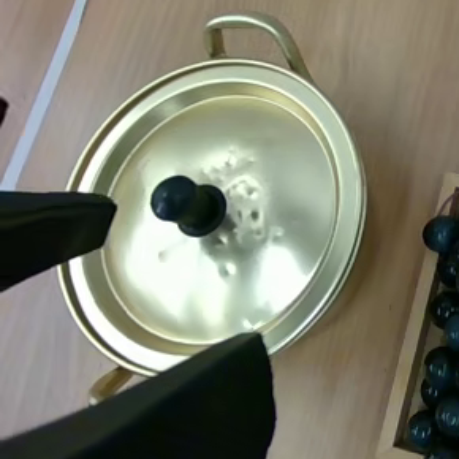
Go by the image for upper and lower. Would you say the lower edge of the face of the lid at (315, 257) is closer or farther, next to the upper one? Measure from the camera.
closer

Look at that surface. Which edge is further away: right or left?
the left edge

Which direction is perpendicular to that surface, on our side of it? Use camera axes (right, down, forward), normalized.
(-0.54, -0.19, -0.82)

